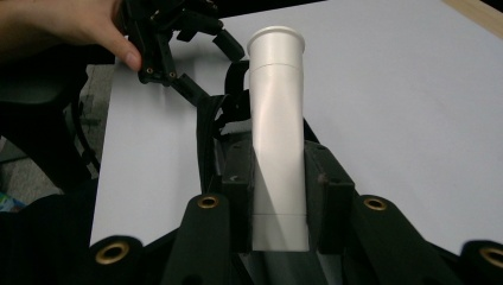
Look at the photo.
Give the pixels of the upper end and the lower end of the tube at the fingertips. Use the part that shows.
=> (x=273, y=26) and (x=282, y=250)
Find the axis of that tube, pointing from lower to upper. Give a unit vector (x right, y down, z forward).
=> (-0.01, -0.97, 0.26)
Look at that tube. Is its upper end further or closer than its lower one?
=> further
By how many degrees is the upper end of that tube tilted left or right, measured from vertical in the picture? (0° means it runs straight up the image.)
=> 2 degrees left
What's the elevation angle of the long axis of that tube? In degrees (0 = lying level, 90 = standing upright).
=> 22 degrees
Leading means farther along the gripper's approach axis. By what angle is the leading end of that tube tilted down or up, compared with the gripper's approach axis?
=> 57 degrees up
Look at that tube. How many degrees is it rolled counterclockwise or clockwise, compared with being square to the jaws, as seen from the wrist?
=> 1 degree counterclockwise
